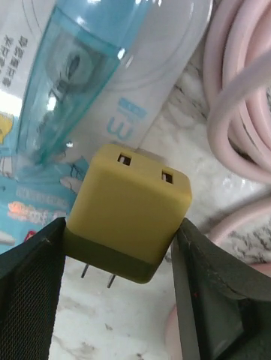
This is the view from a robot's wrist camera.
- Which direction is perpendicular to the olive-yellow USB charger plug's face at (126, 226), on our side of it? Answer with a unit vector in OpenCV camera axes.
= x=0.00, y=0.35, z=-0.94
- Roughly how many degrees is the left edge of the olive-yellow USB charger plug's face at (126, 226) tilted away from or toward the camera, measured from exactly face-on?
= 2° away
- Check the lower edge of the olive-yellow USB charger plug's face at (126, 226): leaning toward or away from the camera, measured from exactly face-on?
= Away
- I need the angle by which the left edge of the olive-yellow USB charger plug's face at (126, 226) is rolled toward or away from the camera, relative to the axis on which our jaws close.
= 1° away
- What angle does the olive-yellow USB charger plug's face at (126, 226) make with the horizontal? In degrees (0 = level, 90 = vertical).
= 6°
